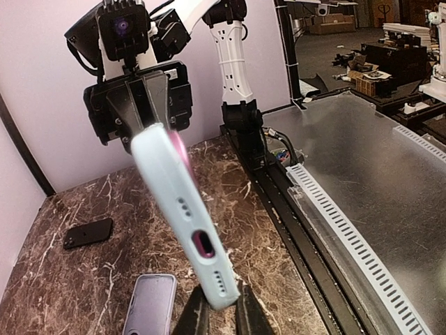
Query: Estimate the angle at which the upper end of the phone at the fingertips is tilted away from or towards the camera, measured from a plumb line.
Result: 21 deg away from the camera
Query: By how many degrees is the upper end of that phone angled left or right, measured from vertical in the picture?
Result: 24 deg left
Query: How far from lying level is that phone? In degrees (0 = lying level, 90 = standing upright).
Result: 69 deg
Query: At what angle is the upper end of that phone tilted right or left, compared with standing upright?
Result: 1 deg right
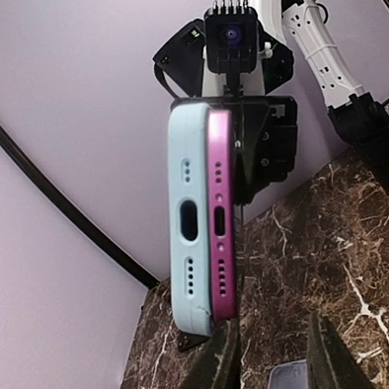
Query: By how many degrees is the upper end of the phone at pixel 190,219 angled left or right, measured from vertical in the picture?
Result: 2 deg left
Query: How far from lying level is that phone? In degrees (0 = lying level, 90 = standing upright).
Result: 41 deg
